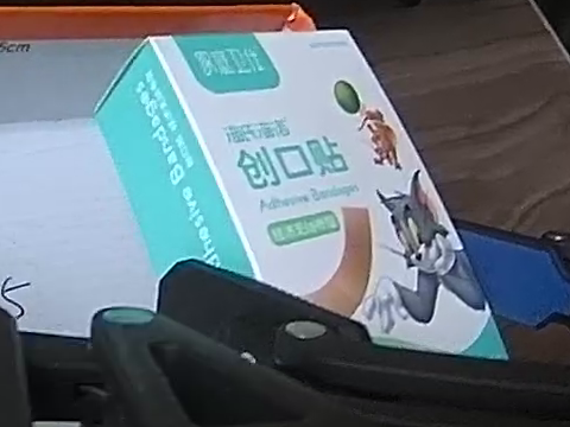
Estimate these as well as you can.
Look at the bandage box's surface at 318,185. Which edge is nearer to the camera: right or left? Left.
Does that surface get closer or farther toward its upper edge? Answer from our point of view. Farther.
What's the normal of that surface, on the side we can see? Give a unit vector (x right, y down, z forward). [0.56, -0.49, -0.67]
